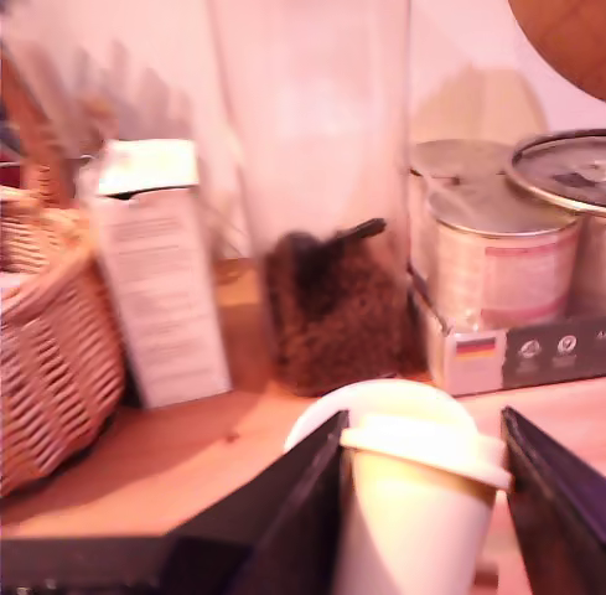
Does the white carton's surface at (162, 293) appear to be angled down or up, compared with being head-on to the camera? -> Down.
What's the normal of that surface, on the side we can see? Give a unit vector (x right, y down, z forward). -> [0.22, 0.48, -0.85]
